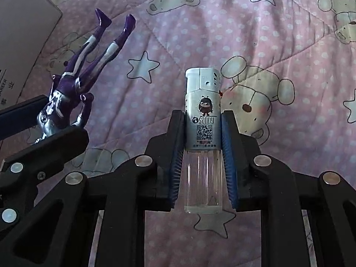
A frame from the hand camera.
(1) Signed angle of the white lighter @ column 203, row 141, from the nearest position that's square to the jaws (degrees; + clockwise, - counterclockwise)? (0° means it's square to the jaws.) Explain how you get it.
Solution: Ends: upper column 201, row 67; lower column 205, row 213
Axis, lower to upper (right, down, forward): x=-0.01, y=-1.00, z=-0.02
Fingers: x=0.09, y=-0.56, z=0.83
Result: -2
